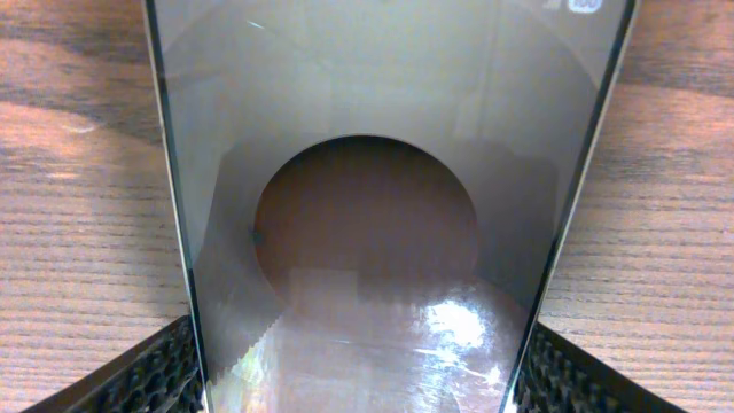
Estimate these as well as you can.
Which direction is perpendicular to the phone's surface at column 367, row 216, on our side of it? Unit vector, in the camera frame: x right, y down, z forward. x=0.00, y=0.37, z=-0.93
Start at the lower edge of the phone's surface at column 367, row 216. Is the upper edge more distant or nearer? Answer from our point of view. Nearer.
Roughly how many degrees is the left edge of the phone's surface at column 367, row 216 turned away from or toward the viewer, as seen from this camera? 0°.
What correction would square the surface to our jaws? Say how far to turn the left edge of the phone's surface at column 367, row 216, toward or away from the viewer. Turn it away from the viewer by 1°.
